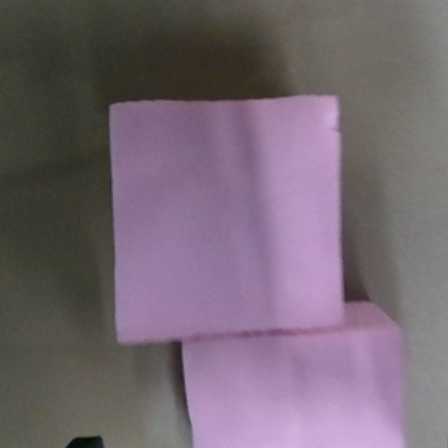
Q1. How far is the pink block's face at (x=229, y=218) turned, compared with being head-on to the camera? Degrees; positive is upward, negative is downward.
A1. 2

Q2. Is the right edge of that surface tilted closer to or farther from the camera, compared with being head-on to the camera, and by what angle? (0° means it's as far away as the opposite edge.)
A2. 2 deg closer

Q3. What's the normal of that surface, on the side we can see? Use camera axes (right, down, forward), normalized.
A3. [-0.05, -0.02, -1.00]

